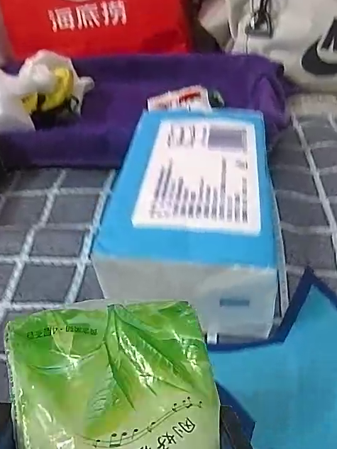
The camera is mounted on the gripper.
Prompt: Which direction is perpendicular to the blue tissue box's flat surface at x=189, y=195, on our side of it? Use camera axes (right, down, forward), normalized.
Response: [-0.06, -0.75, -0.66]

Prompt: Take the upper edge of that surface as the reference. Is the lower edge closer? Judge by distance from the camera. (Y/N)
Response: Y

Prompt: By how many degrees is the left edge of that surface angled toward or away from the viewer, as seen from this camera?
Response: Away by 2°.

